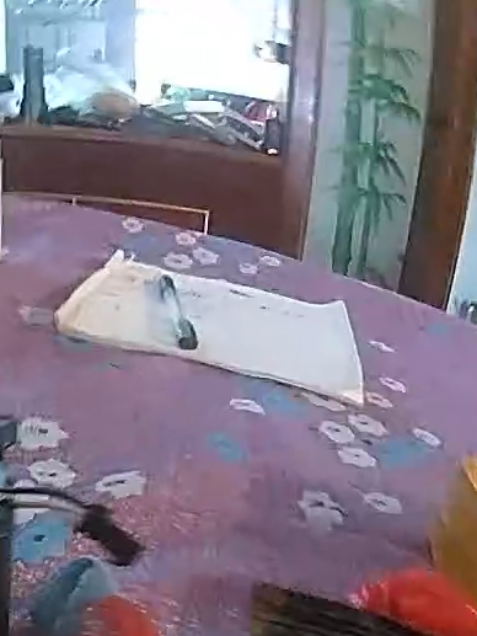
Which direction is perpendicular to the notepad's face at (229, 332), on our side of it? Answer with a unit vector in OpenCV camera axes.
(0.19, -0.94, -0.29)
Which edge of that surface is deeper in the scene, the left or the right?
right
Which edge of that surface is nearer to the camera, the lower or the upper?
lower
